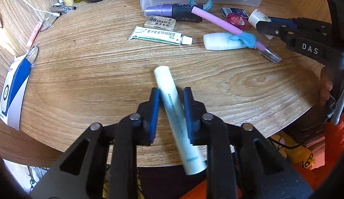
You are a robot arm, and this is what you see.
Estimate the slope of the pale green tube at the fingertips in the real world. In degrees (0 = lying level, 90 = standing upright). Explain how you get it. Ends: upper (160,65); lower (195,173)
Axis, lower to upper (right, down, forward): x=-0.28, y=-0.92, z=0.29
Up: x=-0.01, y=-0.30, z=-0.95
Result: 0°
